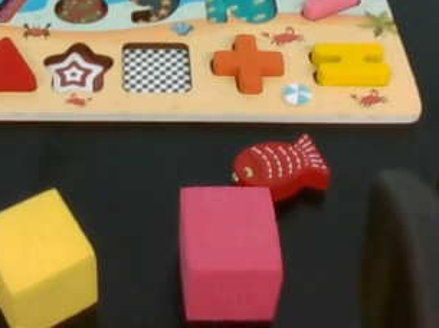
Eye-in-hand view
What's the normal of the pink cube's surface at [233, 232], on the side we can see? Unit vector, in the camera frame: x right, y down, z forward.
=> [0.05, -0.60, -0.80]
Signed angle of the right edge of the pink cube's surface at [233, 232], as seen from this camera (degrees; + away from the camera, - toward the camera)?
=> 4
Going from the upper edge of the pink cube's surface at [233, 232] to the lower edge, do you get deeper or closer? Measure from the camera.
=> closer
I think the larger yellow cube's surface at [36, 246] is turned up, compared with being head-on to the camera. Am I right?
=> yes
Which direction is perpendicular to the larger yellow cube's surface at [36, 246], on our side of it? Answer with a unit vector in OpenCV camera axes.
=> [0.10, -0.60, -0.80]
